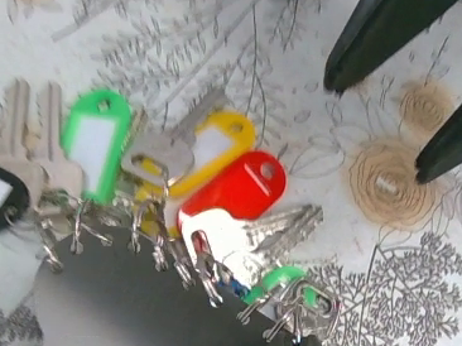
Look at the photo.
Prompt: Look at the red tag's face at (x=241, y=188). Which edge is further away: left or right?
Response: The right edge

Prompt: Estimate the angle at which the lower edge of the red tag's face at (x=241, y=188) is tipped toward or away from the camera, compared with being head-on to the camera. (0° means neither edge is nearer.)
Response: 21° toward the camera

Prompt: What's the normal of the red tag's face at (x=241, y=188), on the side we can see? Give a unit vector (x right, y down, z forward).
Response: (0.22, -0.37, -0.90)

